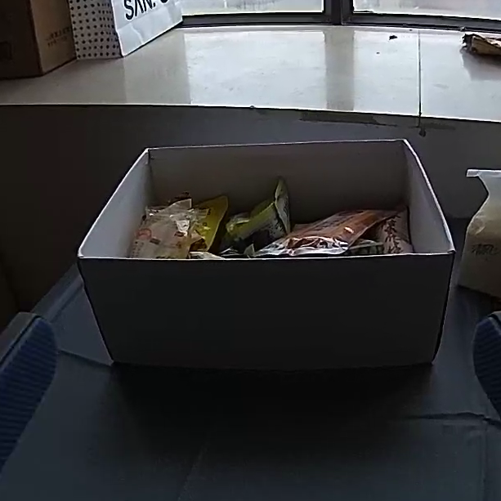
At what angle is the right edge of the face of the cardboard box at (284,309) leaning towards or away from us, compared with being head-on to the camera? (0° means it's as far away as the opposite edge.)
3° towards
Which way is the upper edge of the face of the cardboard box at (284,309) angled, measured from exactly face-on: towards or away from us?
towards
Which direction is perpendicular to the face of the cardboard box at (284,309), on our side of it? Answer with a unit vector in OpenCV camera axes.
[-0.09, 0.58, -0.81]
